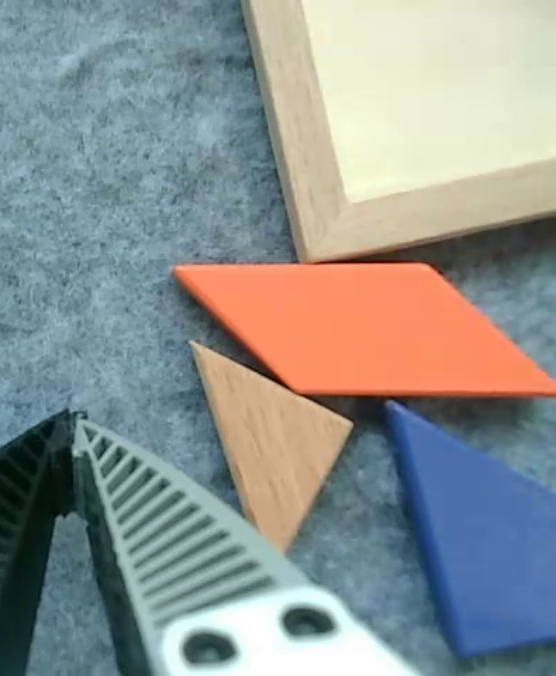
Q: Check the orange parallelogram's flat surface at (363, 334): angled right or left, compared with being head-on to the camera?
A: right
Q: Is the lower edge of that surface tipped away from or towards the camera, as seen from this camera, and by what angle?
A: 5° towards
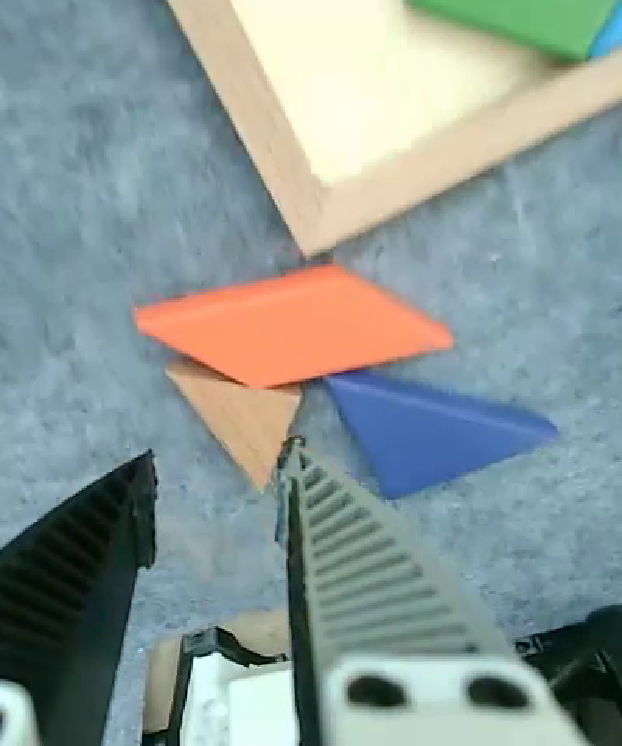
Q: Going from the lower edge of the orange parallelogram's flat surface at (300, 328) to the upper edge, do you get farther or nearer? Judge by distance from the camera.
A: nearer
